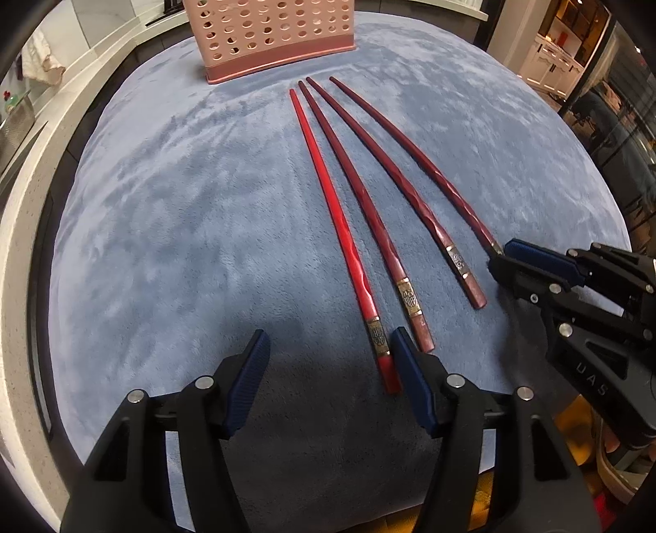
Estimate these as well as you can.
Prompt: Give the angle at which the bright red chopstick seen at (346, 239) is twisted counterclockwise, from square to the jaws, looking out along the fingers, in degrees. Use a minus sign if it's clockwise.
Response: 19

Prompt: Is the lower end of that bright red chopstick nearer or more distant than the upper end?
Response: nearer

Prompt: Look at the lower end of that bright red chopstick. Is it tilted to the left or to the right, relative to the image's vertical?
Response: right

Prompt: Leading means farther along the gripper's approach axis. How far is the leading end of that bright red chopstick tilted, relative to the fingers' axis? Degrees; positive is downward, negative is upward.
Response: -56

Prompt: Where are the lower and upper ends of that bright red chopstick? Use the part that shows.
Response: (394, 393) and (290, 89)

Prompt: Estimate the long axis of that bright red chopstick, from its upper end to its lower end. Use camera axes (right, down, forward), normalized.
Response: x=0.27, y=0.91, z=-0.31

